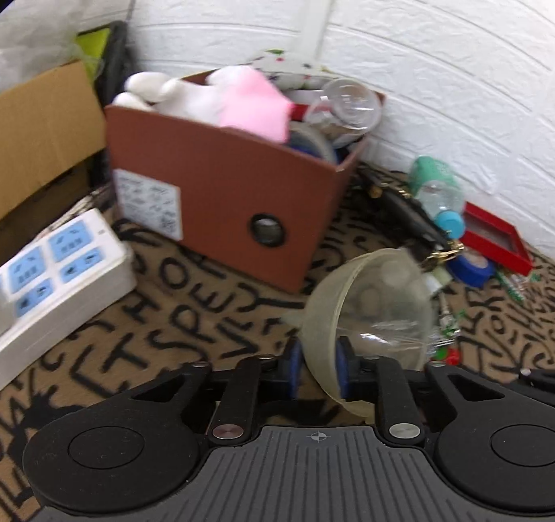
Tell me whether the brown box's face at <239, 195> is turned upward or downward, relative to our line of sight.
Down.
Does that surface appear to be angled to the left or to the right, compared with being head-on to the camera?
Left.
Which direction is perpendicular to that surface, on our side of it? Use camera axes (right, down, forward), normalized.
[-0.38, 0.62, -0.68]
